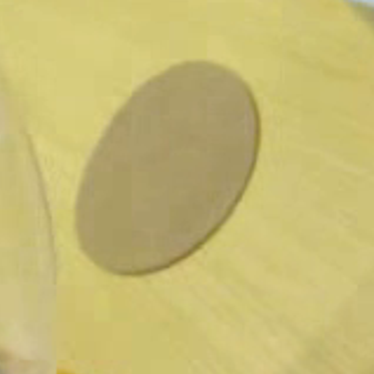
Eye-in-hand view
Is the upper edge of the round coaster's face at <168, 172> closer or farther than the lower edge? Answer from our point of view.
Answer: farther
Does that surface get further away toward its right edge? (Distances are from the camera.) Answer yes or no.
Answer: no
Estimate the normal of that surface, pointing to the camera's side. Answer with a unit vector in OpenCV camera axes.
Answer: (-0.66, -0.43, -0.62)
